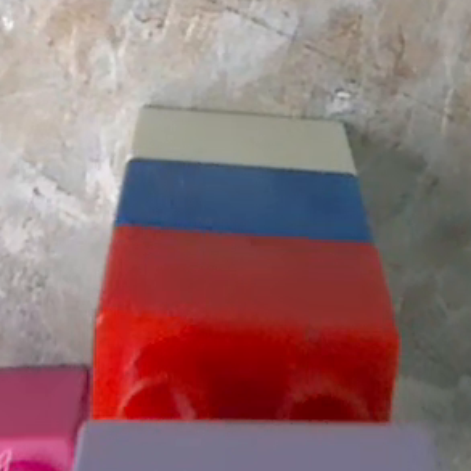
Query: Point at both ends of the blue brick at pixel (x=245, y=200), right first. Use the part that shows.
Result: (x=373, y=212) and (x=118, y=188)
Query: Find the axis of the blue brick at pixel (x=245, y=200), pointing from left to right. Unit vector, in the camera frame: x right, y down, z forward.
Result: (0.99, 0.09, -0.07)
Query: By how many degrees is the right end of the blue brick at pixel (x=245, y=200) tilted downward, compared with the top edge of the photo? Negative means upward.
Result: 5
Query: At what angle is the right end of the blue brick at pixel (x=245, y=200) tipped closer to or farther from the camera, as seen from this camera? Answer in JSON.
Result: {"direction": "closer", "degrees": 3}
